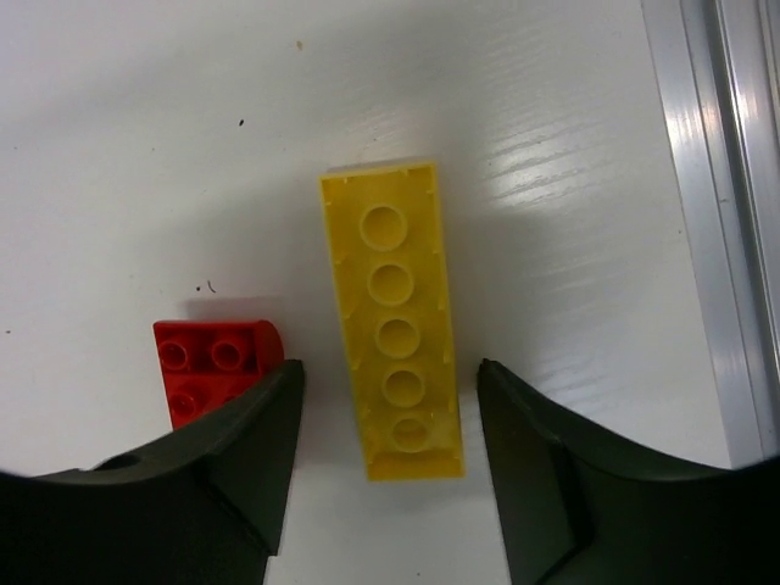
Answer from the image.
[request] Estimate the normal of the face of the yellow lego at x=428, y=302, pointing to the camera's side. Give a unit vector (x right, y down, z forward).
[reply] (-0.09, 0.26, -0.96)
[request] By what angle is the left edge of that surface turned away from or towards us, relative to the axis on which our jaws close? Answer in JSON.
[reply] {"direction": "away", "degrees": 5}
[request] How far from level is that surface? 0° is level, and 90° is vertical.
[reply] 1°
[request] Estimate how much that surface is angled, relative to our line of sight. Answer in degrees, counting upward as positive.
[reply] -16
